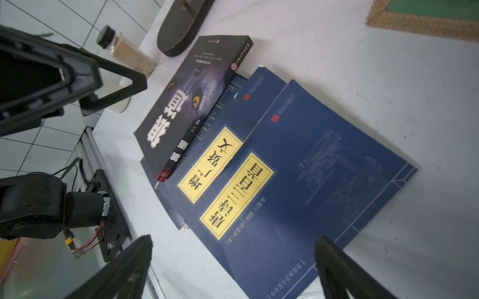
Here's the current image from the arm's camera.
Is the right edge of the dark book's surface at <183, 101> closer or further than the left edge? closer
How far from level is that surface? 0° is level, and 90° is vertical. 10 degrees
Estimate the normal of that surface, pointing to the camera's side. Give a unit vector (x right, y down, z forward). [-0.55, -0.37, -0.75]
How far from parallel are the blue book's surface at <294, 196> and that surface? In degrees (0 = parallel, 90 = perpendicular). 23 degrees
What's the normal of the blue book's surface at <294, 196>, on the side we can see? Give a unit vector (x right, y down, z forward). [-0.30, -0.14, -0.95]
